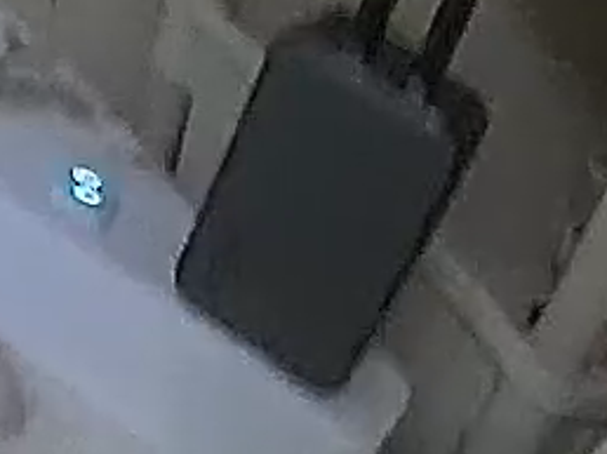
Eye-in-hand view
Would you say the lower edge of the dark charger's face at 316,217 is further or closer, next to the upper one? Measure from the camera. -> further
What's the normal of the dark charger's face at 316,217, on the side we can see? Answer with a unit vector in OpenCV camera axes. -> (-0.23, 0.35, -0.91)
